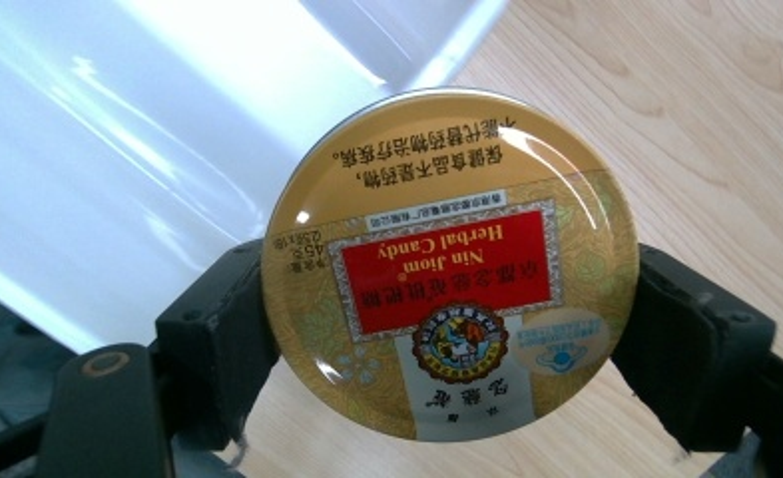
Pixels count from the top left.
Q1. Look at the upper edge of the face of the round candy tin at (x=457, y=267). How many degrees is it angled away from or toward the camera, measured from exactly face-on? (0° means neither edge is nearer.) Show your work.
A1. Normal (right, down, forward): [-0.02, 0.25, -0.97]
Result: 18 degrees toward.

